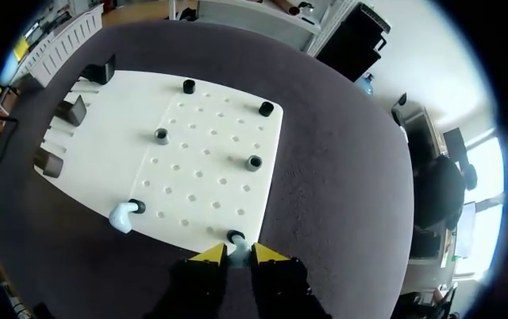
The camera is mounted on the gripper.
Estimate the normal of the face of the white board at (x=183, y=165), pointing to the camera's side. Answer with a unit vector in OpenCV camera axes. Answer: [0.29, -0.33, -0.90]
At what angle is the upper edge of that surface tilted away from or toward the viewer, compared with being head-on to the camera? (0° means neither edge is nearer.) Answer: Away by 18 degrees.
